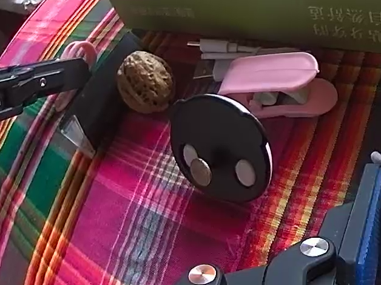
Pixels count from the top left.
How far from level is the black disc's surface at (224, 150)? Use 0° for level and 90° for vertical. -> 50 deg.
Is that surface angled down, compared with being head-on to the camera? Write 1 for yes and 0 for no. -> 1
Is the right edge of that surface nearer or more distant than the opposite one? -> Nearer.
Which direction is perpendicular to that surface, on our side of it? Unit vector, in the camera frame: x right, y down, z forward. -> (-0.64, 0.32, -0.70)
